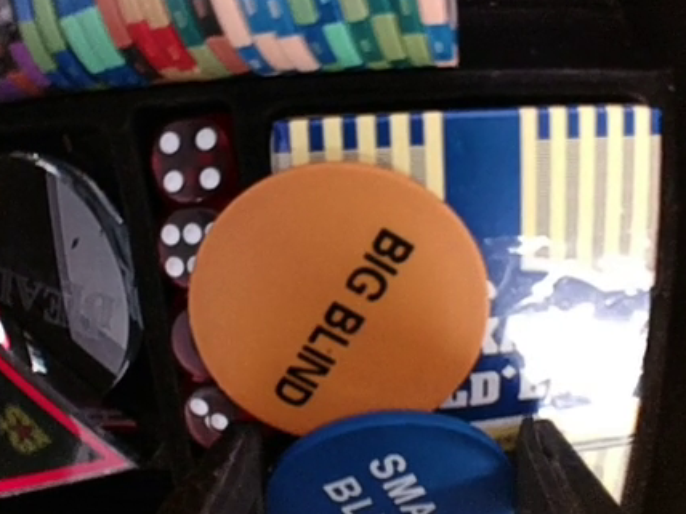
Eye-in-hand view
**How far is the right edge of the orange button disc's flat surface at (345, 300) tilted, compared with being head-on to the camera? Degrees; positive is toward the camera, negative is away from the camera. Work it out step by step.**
Normal (right, down, forward): (0.00, 0.27, -0.96)
Result: 0

